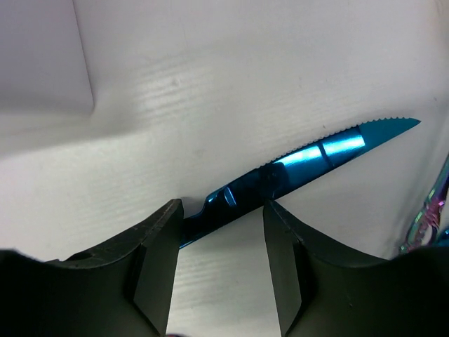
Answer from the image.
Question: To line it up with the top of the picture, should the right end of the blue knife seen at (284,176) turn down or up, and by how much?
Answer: Turn it down by 27°

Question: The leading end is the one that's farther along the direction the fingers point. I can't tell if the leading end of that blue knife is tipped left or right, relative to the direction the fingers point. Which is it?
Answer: Right

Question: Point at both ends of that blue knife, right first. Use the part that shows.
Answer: (413,110) and (173,232)

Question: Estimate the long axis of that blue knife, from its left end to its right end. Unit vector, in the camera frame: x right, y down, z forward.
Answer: (0.89, -0.46, -0.07)

